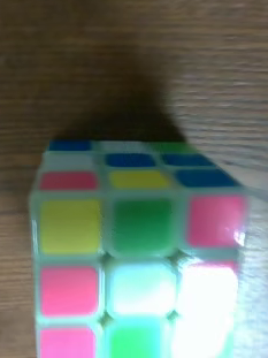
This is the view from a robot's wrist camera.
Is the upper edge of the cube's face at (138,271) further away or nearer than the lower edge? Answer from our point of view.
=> Nearer
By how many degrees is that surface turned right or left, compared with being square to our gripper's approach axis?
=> 7 degrees right
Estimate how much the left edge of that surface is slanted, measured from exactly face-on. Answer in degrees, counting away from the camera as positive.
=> -10
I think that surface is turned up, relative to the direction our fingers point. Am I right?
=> Yes
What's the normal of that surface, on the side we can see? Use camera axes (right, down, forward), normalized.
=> x=0.14, y=0.30, z=-0.94
